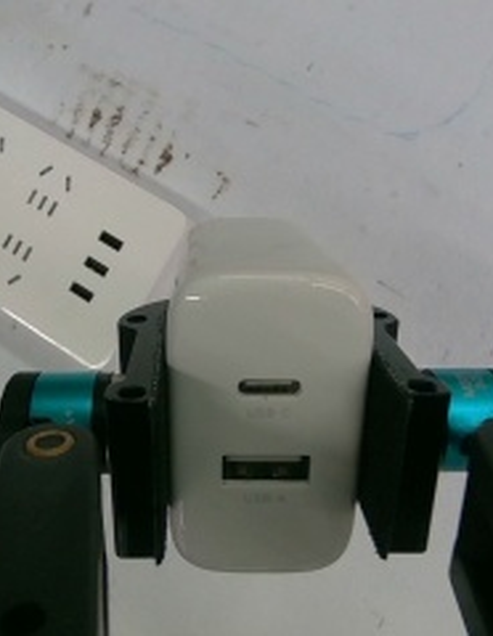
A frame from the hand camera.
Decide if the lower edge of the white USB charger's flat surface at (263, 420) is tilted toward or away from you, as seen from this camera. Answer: away
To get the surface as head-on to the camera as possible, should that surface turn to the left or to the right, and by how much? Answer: turn it left by 7°
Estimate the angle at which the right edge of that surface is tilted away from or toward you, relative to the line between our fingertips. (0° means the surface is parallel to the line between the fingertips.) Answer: 0°
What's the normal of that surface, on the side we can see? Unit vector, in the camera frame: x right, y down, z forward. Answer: [0.09, 0.30, -0.95]
